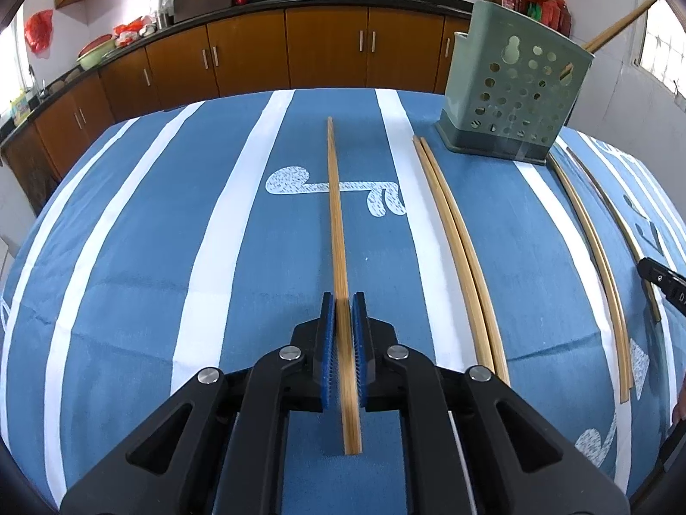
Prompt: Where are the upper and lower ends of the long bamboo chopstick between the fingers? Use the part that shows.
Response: 330,117 and 353,454

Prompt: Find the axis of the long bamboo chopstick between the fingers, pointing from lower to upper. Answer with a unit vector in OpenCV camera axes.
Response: x=-0.06, y=-0.82, z=0.57

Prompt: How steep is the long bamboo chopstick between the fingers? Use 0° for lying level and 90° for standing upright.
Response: 2 deg.

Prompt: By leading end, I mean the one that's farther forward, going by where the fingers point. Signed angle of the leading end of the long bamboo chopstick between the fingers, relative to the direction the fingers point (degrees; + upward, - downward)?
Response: 35

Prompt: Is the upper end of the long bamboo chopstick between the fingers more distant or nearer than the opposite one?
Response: More distant.

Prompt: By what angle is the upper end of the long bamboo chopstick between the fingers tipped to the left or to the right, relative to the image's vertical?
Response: Left by 4 deg.

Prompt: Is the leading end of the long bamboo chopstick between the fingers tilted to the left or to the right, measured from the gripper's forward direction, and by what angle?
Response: Left by 4 deg.

